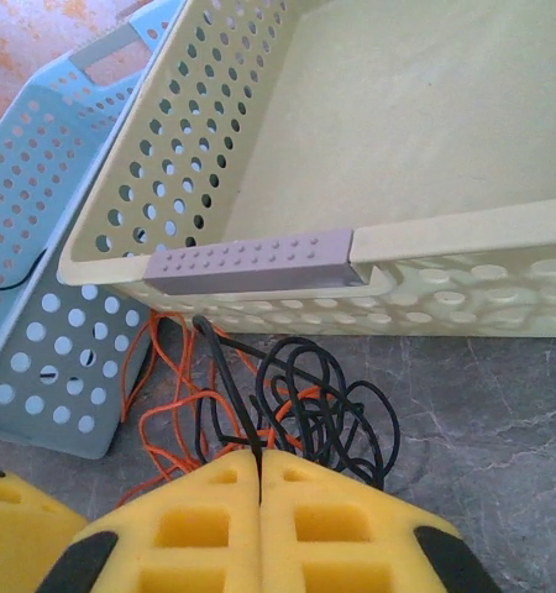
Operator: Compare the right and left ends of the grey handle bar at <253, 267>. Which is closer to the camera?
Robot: The right end
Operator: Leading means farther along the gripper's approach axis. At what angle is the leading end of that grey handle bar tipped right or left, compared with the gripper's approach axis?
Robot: 57° left
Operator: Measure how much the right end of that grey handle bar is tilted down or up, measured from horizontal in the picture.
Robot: 5° up
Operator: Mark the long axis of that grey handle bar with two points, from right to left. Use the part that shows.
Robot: <362, 258> and <143, 276>
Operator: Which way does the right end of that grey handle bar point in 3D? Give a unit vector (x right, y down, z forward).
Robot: (0.82, -0.03, -0.57)
